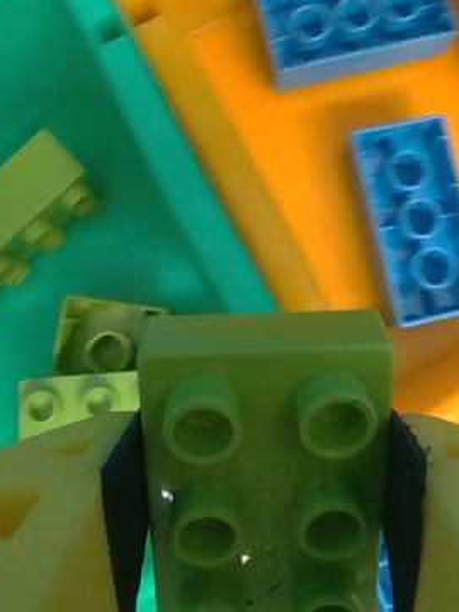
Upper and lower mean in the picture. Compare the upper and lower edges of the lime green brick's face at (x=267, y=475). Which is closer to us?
Upper
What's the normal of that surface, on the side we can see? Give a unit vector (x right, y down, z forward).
(-0.03, 0.41, -0.91)
